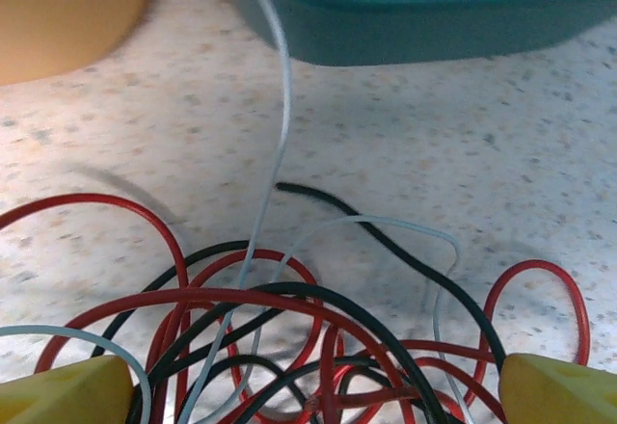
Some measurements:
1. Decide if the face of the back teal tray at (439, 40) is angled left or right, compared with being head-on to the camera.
right
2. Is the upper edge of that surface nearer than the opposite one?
yes
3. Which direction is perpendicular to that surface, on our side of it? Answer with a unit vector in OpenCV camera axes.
x=0.08, y=0.98, z=0.17
